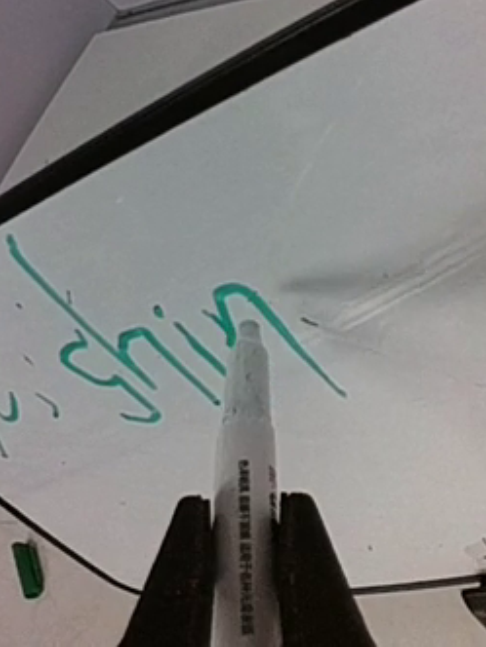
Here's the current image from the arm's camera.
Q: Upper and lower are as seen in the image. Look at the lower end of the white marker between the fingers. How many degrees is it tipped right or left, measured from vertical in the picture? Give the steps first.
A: Ends: lower 243,646; upper 249,322
Result: 1 deg left
